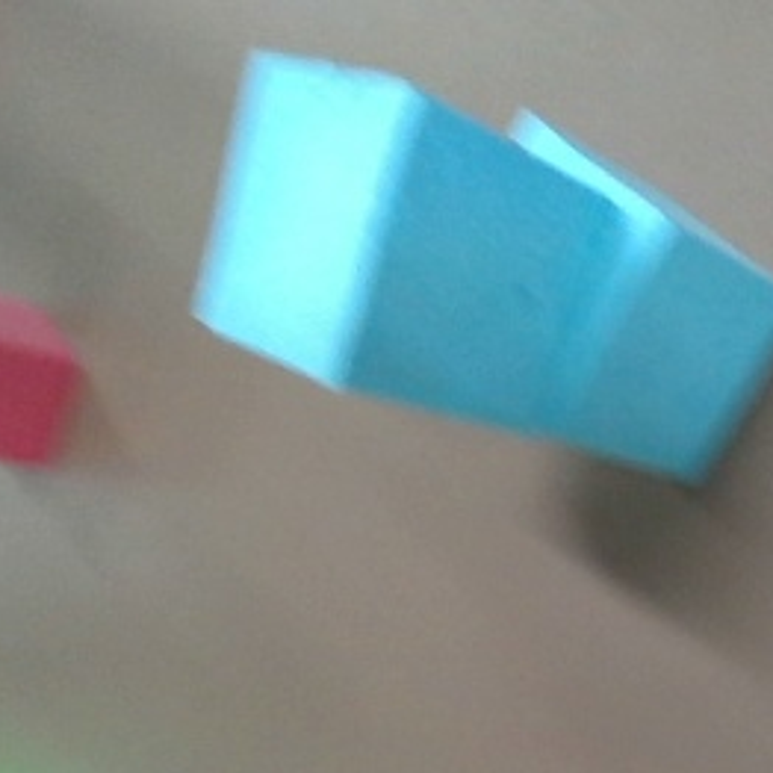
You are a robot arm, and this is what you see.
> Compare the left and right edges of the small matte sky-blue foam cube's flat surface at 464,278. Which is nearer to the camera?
The left edge
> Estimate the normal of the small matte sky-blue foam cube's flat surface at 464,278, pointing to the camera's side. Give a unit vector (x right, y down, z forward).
(0.53, 0.25, -0.81)
